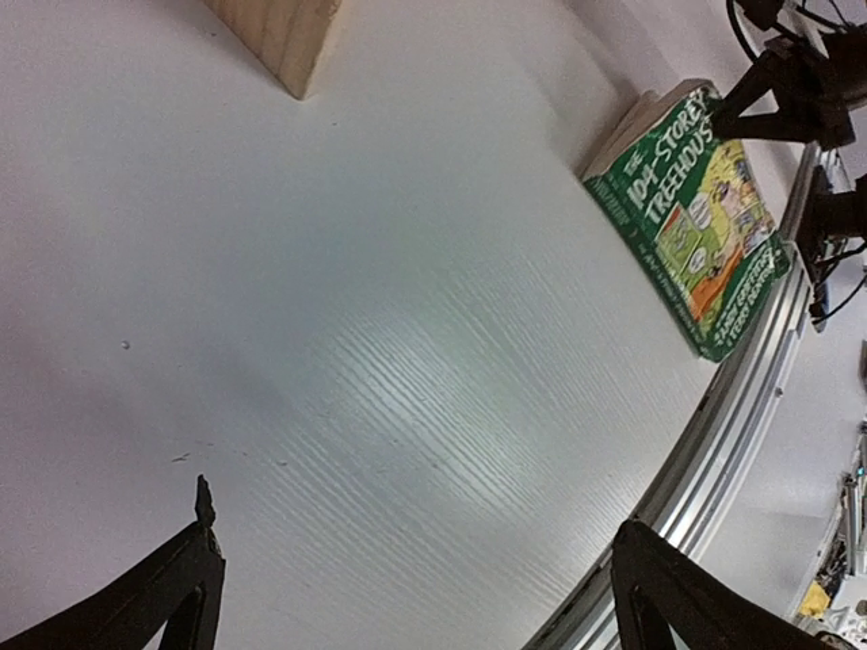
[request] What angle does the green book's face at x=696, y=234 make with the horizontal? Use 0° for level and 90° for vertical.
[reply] 14 deg.
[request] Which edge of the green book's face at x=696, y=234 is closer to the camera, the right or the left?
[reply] Left.
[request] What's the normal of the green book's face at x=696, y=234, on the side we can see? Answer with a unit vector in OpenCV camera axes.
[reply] (0.26, 0.20, -0.94)
